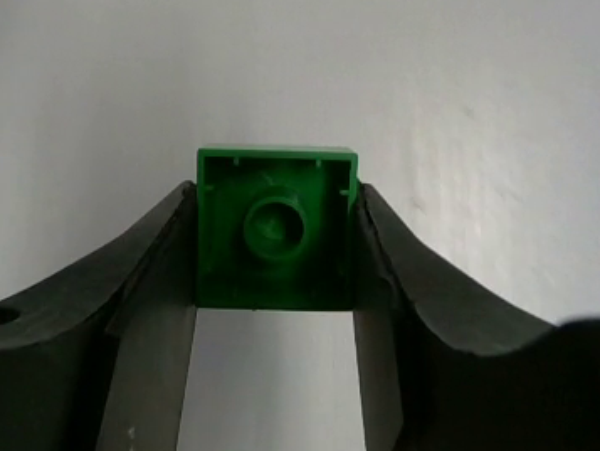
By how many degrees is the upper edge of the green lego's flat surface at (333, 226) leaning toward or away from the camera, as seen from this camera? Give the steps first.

Normal (right, down, forward): x=0.11, y=-0.09, z=-0.99
Result: Away from the camera by 5°.

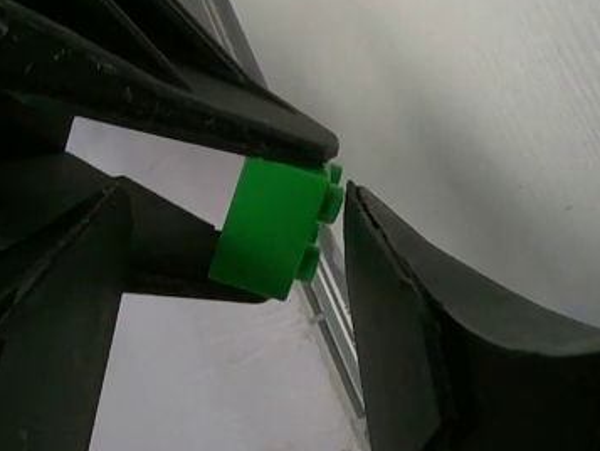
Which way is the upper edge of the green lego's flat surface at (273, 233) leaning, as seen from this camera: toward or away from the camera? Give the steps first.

Normal (right, down, forward): x=-0.04, y=0.36, z=-0.93
Result: Toward the camera.

